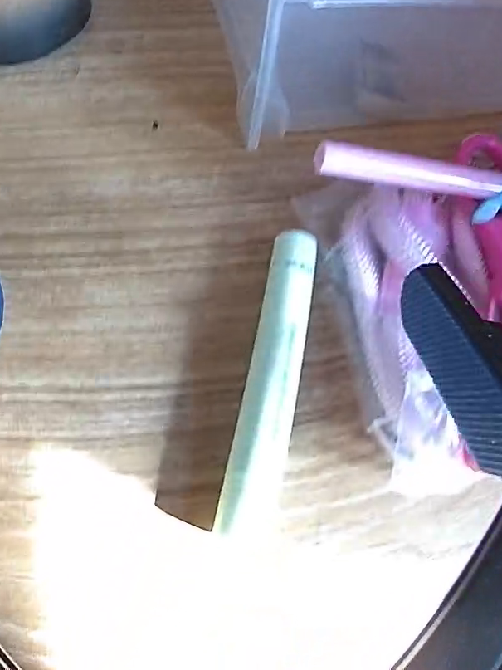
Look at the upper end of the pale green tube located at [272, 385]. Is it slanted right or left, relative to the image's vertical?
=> Right.
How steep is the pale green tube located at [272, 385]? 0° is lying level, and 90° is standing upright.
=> 0 degrees.
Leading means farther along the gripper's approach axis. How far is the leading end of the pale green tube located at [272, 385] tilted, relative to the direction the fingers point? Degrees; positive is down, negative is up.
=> -32
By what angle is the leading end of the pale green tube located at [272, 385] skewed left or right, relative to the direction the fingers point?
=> 15 degrees right.
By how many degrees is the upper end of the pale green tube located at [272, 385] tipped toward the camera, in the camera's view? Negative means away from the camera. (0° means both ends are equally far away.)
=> -17
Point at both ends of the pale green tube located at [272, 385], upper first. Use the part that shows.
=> [296, 230] and [240, 536]
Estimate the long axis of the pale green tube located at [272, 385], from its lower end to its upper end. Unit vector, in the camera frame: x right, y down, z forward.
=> [0.17, -0.92, 0.35]
